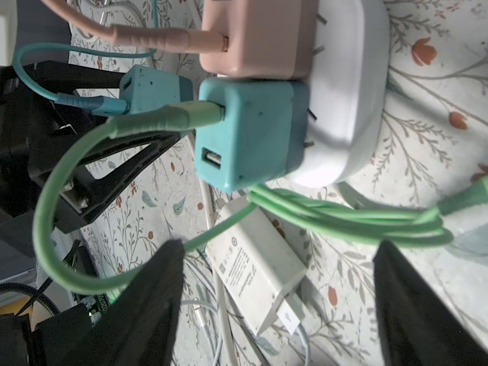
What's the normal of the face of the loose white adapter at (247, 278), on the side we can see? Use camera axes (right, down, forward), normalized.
(-0.74, 0.21, -0.64)
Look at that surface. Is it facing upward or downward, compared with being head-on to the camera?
downward
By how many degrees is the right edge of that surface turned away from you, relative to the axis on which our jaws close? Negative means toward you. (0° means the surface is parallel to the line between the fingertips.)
-42
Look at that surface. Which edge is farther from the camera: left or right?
the left edge
